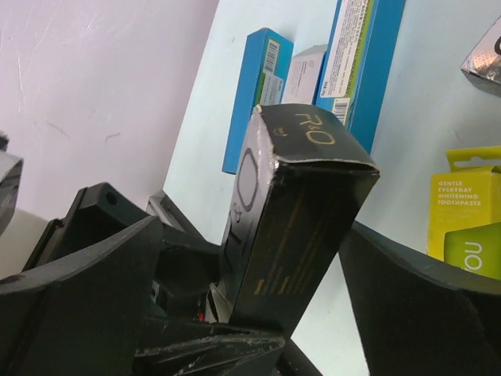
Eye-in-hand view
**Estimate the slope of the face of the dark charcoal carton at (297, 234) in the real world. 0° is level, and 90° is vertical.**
72°

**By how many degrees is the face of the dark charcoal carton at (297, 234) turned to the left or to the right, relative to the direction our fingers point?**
6° to the right

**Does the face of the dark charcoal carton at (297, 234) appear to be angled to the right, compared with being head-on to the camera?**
yes

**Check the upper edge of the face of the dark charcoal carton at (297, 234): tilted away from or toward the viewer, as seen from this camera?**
toward the viewer

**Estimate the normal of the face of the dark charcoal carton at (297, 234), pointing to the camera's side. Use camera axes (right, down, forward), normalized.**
(0.09, 0.64, -0.77)

